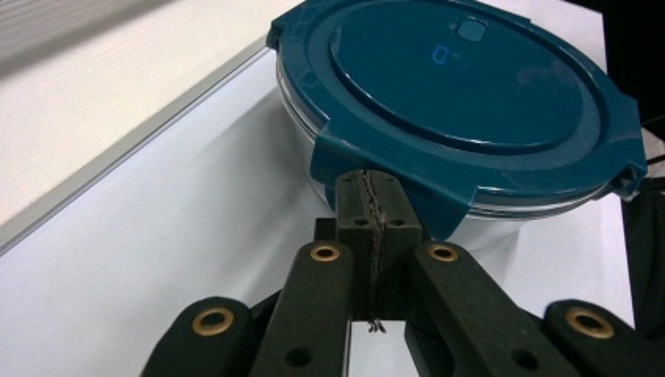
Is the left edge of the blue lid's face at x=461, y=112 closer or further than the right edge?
closer
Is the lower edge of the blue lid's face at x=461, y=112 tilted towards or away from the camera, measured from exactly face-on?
towards
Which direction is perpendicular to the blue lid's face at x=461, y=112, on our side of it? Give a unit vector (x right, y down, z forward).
(0.11, -0.57, -0.81)
